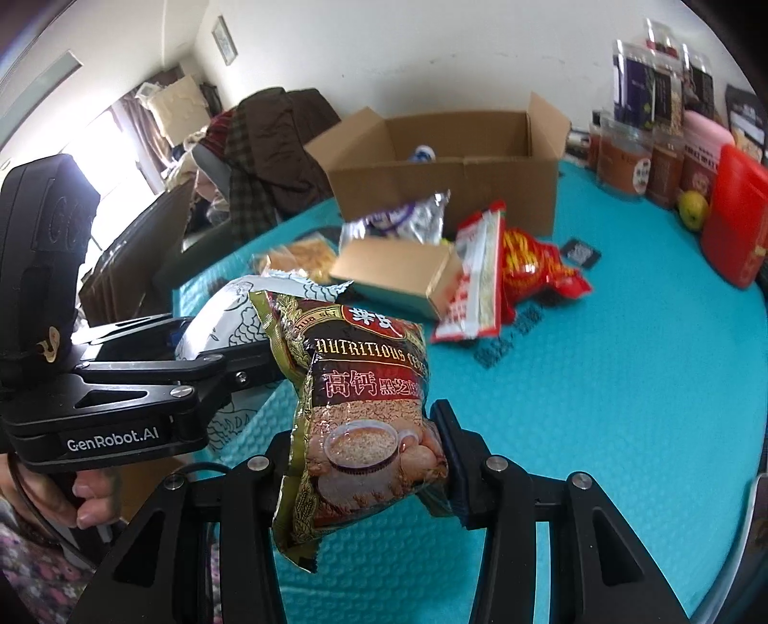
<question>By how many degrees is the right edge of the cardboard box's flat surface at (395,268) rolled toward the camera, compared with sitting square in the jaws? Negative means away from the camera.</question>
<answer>29</answer>
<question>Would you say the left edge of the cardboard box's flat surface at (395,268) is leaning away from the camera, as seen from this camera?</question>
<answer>Yes</answer>
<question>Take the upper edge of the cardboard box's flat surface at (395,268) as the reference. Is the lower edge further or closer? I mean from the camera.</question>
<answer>Closer</answer>
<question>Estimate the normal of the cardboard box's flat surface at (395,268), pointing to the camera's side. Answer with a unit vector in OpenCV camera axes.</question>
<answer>(-0.47, -0.44, -0.77)</answer>
